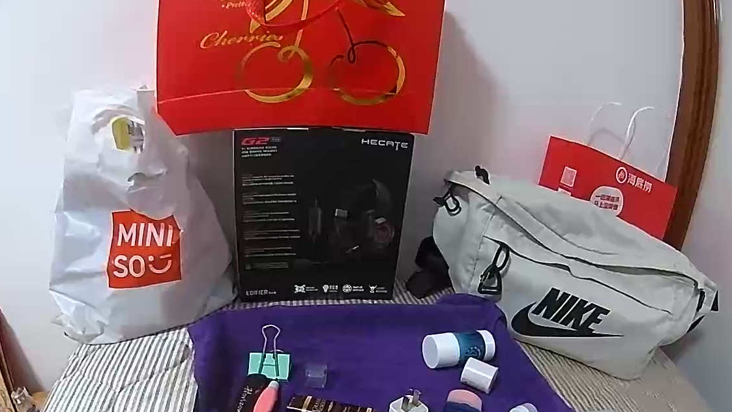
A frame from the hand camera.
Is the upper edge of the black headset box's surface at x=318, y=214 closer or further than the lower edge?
Closer
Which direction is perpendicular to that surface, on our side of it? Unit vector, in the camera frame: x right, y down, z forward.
[0.17, 0.26, -0.95]
